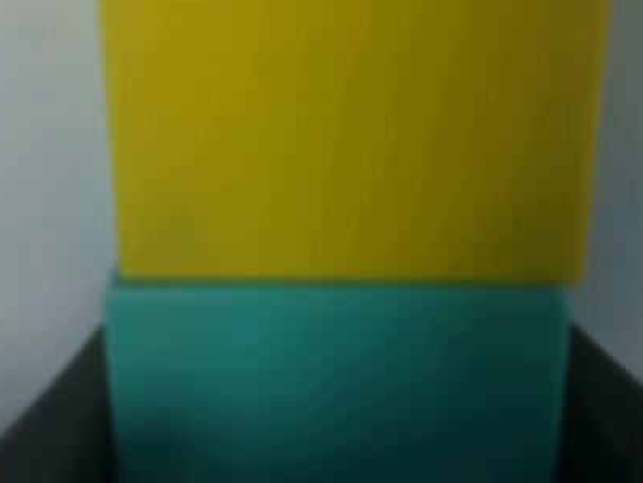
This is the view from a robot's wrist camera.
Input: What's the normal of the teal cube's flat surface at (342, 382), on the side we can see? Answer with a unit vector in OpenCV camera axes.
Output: x=0.03, y=0.45, z=-0.89
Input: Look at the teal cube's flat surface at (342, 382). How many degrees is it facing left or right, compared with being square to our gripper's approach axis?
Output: left by 2°
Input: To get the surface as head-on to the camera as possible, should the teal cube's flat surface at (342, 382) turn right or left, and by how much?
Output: turn it left by 3°
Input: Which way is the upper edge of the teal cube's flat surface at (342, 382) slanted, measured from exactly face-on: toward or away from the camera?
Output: toward
